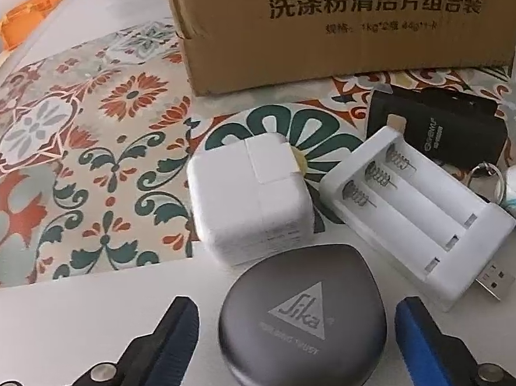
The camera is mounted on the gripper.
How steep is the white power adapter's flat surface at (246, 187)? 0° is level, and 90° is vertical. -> 7°
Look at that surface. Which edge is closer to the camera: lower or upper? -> The lower edge
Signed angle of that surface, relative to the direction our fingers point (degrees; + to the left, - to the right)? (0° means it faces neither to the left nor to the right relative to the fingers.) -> 8
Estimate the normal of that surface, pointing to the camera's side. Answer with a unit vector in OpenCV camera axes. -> (-0.18, -0.53, -0.83)
